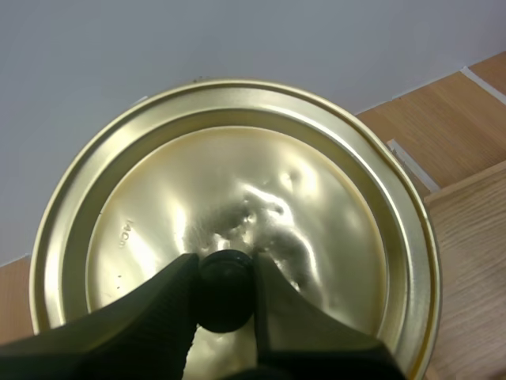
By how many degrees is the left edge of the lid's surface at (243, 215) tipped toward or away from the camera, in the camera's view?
Away by 5°

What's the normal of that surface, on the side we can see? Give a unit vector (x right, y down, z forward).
(-0.05, -0.10, -0.99)

